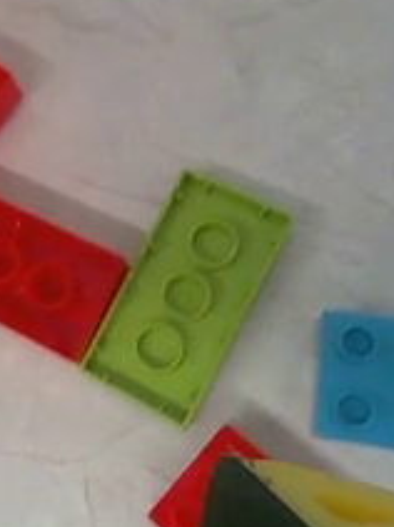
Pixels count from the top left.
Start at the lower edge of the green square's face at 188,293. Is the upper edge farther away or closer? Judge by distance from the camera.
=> Farther away.
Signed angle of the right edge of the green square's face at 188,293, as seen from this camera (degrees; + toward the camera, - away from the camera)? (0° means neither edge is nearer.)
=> 4
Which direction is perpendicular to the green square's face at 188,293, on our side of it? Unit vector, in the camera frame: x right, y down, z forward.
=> [-0.06, -0.17, -0.98]
